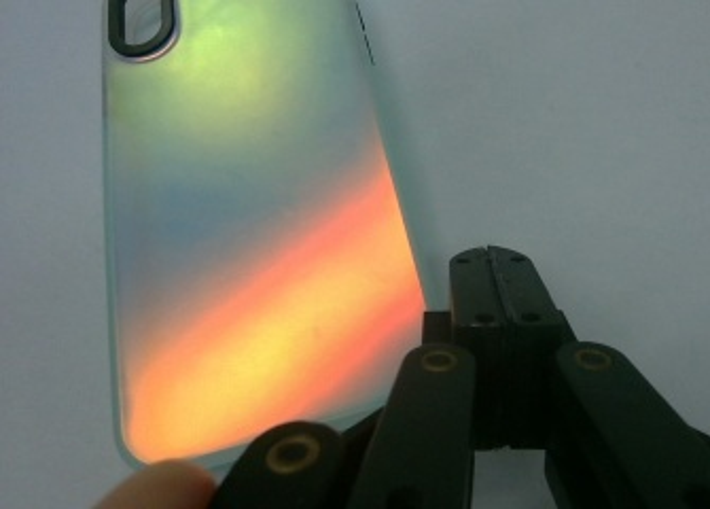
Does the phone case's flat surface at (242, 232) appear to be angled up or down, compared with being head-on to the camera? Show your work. Normal (right, down, forward): x=-0.20, y=-0.31, z=-0.93
Result: Up
